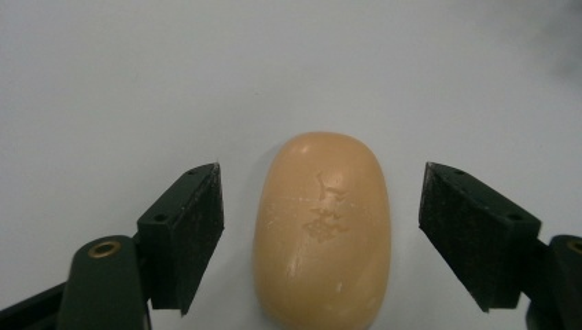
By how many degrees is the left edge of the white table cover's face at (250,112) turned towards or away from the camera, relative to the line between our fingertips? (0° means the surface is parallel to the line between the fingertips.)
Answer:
towards by 1°
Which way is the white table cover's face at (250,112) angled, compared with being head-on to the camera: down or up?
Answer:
up
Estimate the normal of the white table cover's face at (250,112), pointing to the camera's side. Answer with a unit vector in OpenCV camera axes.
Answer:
[0.02, -0.51, -0.86]
